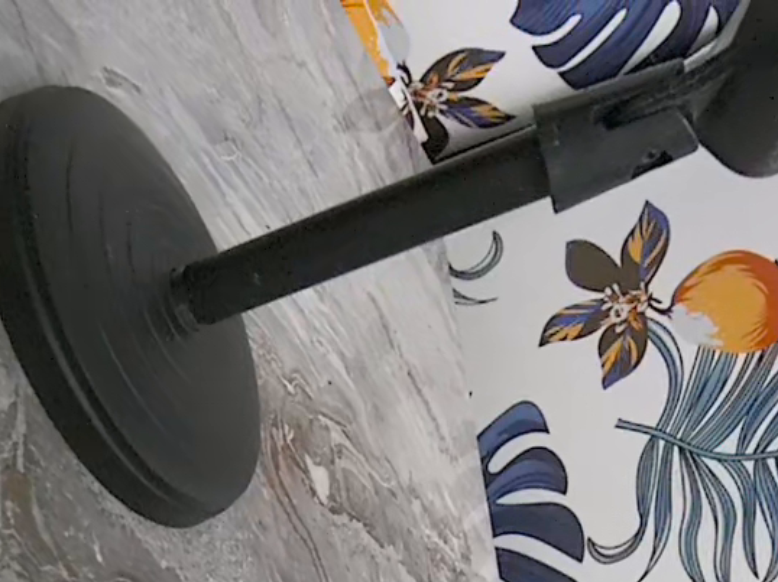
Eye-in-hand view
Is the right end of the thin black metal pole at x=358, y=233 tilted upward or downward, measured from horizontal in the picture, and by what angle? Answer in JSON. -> {"direction": "up", "degrees": 21}
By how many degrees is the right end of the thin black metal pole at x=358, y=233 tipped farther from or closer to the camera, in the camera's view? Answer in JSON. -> {"direction": "closer", "degrees": 11}
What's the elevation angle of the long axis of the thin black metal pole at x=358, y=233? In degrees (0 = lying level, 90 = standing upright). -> 84 degrees.
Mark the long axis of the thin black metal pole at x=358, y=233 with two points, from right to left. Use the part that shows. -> x=545, y=159 and x=176, y=304
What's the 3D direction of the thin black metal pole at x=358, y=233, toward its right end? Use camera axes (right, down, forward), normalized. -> x=0.94, y=-0.31, z=-0.17
